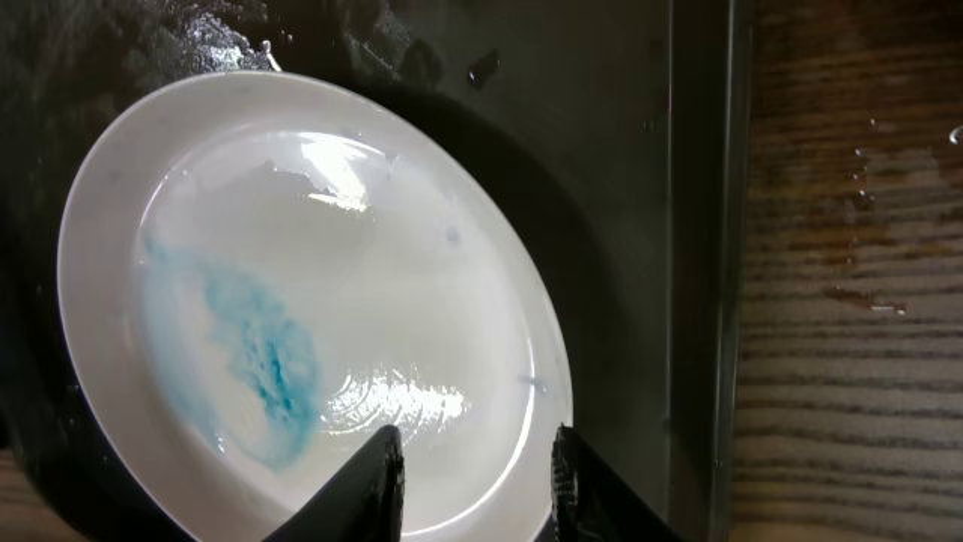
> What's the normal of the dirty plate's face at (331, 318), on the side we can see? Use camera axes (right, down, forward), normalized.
[-0.27, 0.27, -0.92]
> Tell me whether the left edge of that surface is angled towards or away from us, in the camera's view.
away
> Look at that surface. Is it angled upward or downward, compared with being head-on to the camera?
down
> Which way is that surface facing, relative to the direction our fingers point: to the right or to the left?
left
